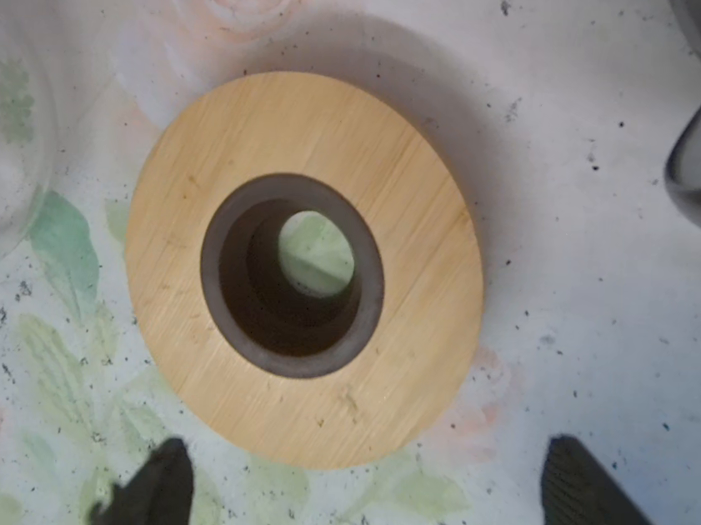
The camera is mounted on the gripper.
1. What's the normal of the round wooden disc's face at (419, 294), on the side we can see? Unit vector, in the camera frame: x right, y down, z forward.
x=-0.30, y=0.31, z=-0.90
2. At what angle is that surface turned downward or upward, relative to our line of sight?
21 degrees downward
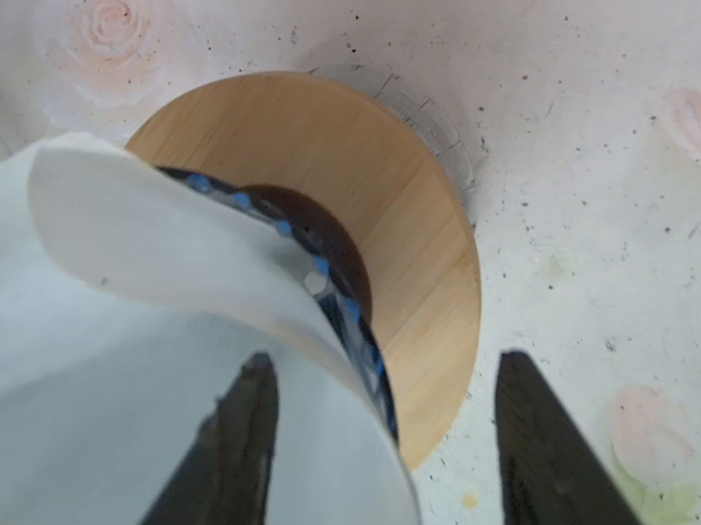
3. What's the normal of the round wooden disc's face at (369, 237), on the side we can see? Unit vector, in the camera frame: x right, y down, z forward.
x=-0.25, y=0.36, z=-0.90
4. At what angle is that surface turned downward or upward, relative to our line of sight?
19 degrees downward
